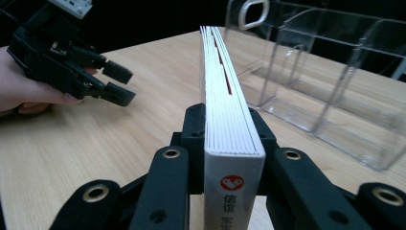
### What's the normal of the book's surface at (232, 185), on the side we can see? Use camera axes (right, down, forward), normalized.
x=0.00, y=0.51, z=-0.86

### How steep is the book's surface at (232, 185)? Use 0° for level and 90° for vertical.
83 degrees

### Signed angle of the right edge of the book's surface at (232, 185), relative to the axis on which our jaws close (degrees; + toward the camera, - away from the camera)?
0

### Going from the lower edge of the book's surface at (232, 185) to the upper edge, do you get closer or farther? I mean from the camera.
Closer

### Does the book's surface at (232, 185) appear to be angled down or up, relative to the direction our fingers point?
Down

